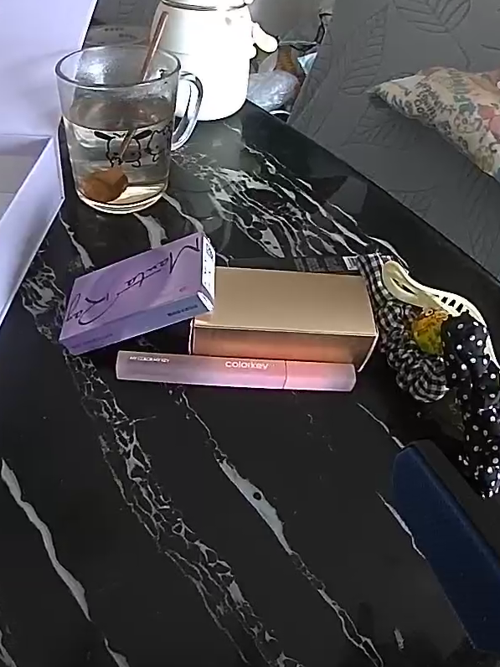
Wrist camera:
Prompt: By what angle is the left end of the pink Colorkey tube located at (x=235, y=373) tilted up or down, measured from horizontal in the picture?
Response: 3° up

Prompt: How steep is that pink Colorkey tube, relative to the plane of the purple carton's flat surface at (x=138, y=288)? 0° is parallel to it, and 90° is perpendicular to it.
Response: 29°

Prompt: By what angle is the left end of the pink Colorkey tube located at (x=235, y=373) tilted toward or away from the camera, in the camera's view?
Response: 5° toward

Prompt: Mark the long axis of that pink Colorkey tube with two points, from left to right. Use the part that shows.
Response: (x=115, y=365) and (x=355, y=378)

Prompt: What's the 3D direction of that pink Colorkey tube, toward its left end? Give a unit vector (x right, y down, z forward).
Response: [-0.99, -0.06, -0.11]

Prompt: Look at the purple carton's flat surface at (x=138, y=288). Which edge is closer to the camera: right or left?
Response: Right

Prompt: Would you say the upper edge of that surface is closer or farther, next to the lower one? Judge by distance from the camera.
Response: Farther

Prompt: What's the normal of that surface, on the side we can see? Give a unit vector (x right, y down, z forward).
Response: [-0.38, -0.57, -0.73]

